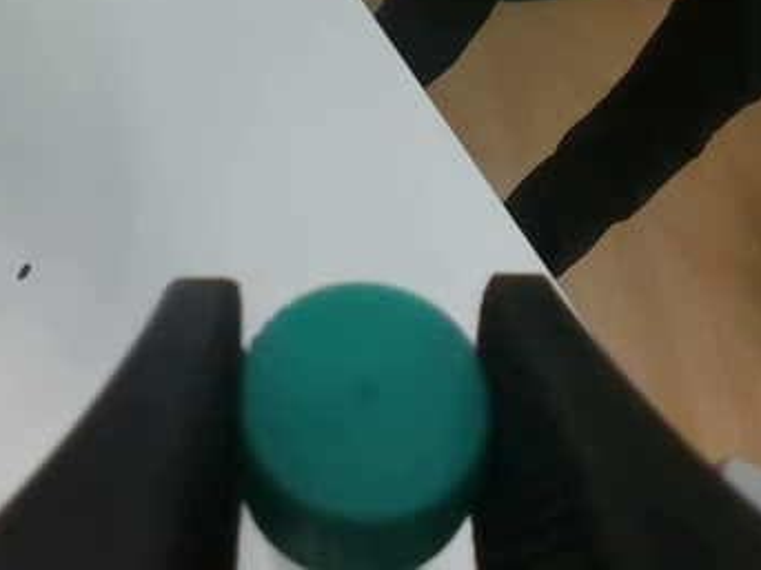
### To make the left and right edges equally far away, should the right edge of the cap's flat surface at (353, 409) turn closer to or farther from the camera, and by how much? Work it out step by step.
Normal (right, down, forward): [0.06, -0.62, -0.79]
Result: turn it 3° closer to the camera

